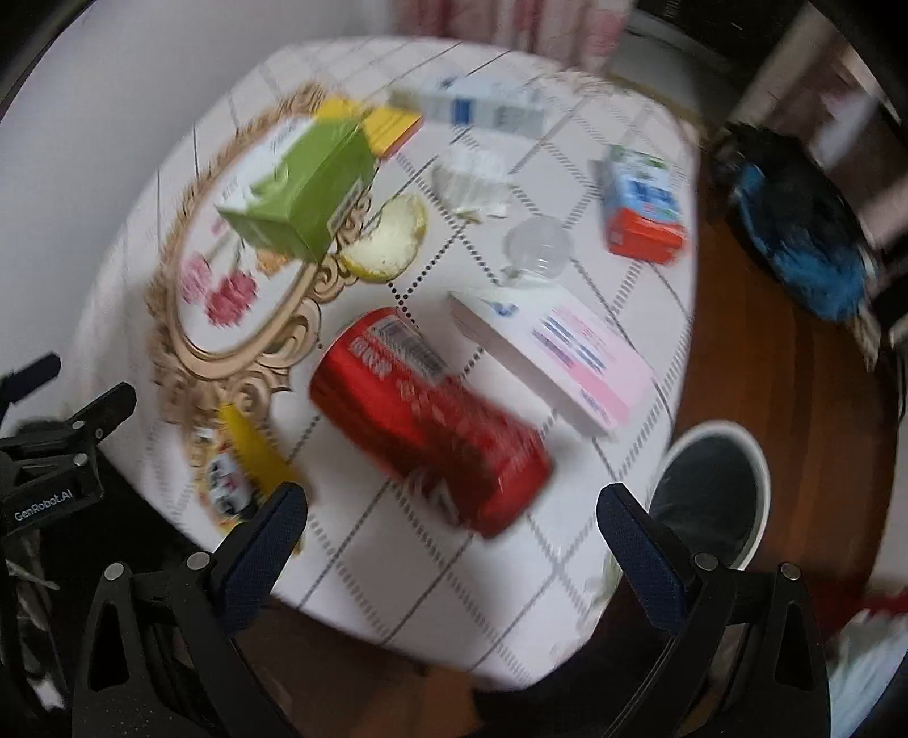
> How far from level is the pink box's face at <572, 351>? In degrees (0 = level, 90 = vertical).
2 deg
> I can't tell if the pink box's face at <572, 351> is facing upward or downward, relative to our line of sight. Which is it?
up
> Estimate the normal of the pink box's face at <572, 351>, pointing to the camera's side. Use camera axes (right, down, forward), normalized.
(0.02, -0.20, -0.98)
